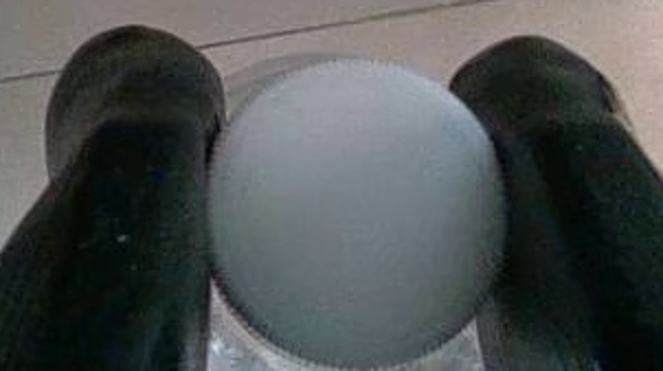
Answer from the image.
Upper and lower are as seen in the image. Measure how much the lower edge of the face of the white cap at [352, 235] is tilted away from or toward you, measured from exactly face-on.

Toward me by 1°.

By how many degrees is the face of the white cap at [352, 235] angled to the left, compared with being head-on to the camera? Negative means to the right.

-3

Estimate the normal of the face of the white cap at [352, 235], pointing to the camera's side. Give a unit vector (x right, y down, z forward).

(0.02, -0.07, -1.00)

